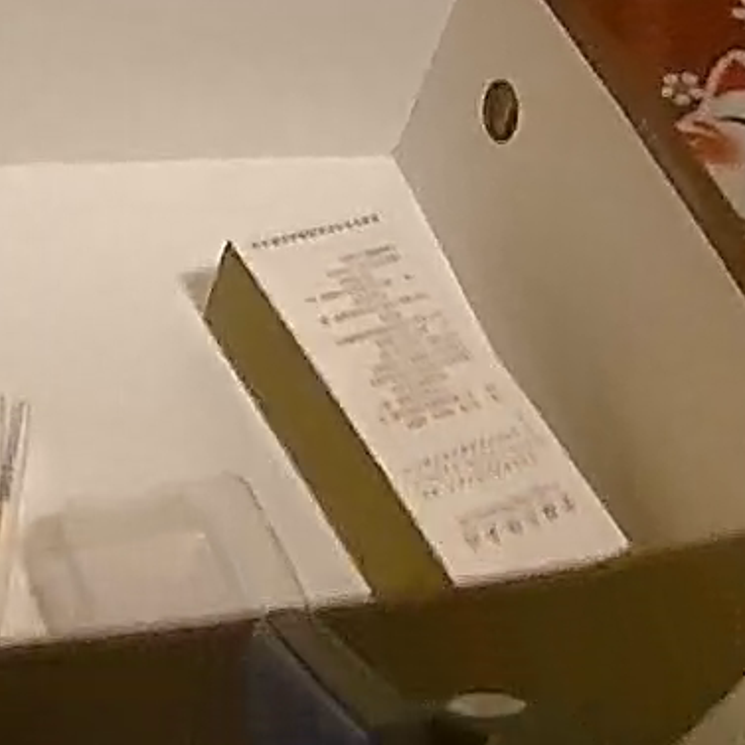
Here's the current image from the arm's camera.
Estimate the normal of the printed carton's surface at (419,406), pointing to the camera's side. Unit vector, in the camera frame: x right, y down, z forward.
(0.31, -0.63, -0.71)
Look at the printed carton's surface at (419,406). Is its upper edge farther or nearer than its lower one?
farther
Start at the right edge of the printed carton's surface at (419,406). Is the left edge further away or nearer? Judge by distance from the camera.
nearer
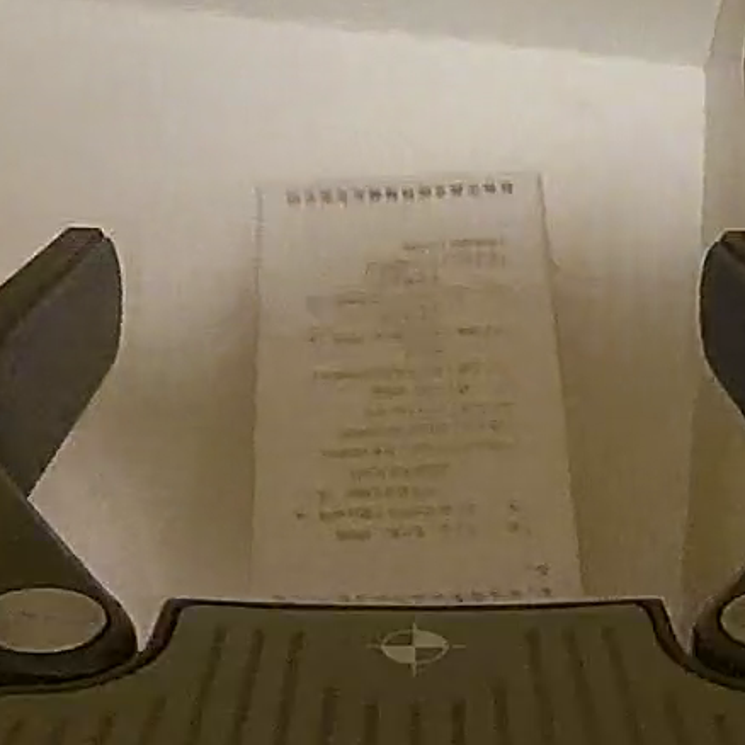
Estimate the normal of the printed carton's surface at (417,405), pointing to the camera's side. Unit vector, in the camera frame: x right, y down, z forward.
(-0.05, -0.41, -0.91)
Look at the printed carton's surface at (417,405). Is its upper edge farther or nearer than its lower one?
farther
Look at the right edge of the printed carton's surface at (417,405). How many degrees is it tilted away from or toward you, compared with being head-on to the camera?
1 degree toward
